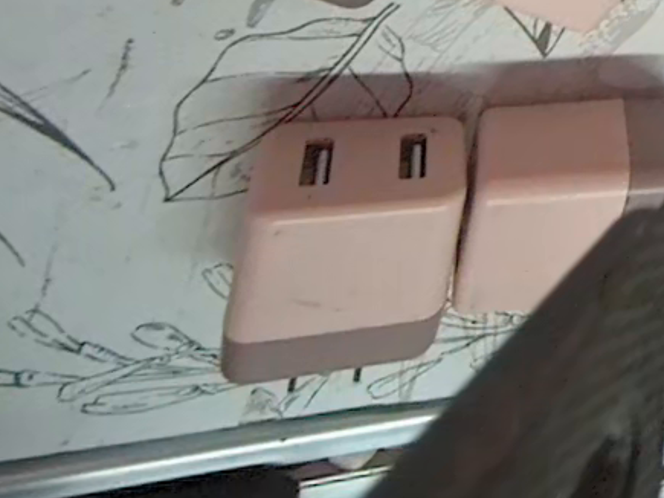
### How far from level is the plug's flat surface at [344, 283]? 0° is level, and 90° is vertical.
3 deg.

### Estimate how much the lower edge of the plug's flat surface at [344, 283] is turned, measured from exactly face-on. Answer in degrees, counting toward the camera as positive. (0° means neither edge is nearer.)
-46

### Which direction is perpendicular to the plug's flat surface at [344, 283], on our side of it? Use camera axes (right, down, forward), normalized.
(-0.01, 0.71, -0.71)

